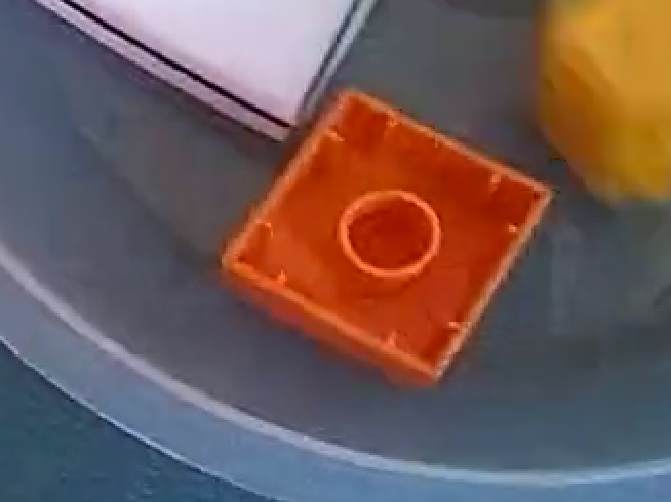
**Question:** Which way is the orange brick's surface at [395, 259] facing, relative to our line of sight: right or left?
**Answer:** right

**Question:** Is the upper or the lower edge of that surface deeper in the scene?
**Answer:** upper

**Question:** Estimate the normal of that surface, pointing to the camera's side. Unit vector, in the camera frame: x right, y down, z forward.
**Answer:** [0.11, -0.16, -0.98]

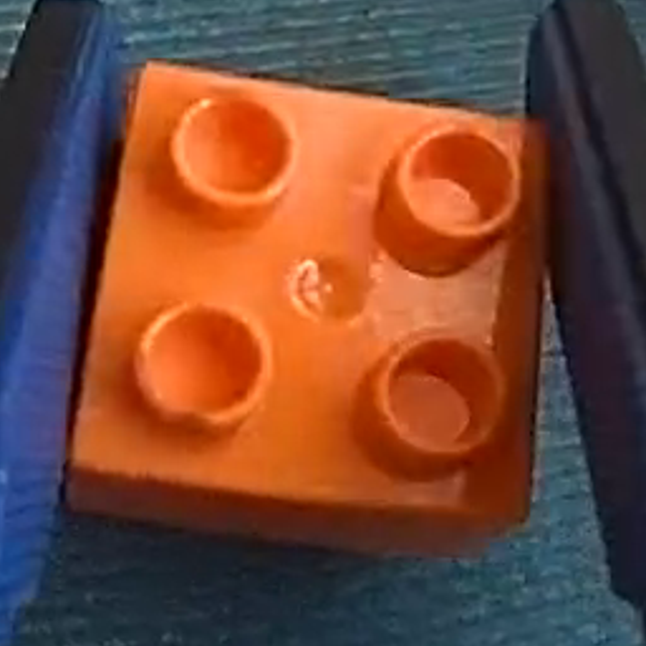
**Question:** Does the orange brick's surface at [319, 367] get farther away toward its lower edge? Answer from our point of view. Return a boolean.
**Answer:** false

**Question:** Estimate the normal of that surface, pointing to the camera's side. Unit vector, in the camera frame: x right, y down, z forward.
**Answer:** [0.10, -0.18, -0.98]

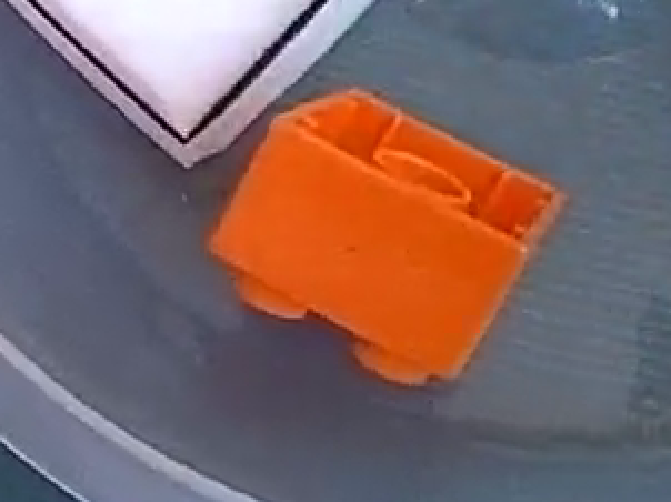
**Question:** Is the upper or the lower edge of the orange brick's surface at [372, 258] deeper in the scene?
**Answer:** lower

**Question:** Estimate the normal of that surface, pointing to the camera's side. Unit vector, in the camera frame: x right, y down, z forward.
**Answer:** [-0.24, 0.24, -0.94]

